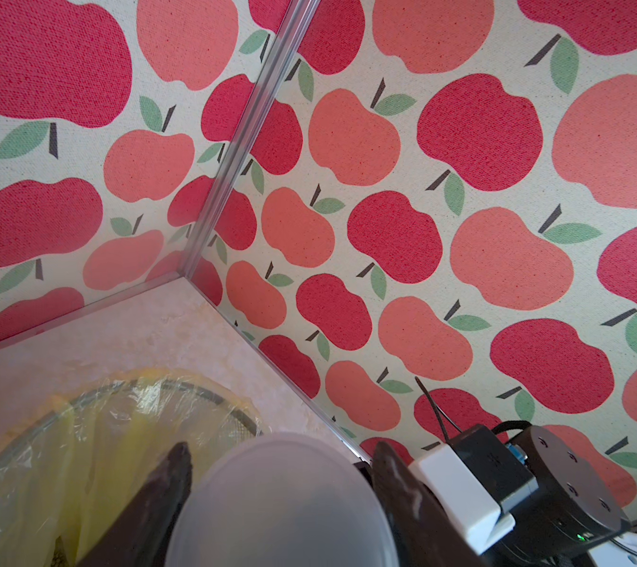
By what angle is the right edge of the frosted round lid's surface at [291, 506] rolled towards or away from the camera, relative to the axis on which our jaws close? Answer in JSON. {"direction": "away", "degrees": 3}
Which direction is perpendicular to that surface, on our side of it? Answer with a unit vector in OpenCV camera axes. x=0.15, y=-0.48, z=-0.87
